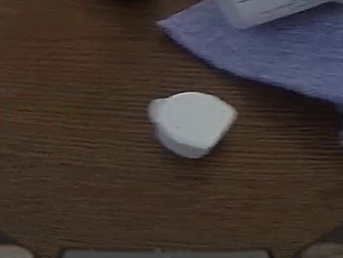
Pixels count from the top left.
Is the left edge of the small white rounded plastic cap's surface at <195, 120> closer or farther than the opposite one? Closer.
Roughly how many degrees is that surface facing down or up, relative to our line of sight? Up by 44°.
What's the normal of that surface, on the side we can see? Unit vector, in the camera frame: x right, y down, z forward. (0.09, -0.67, -0.73)
